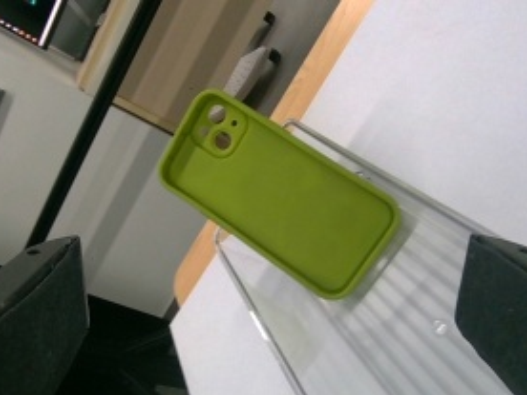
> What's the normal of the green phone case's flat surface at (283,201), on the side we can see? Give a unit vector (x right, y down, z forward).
[-0.24, 0.03, -0.97]
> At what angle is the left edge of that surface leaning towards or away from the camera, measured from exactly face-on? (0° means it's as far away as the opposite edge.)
away by 11°
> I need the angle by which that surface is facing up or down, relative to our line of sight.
down by 2°
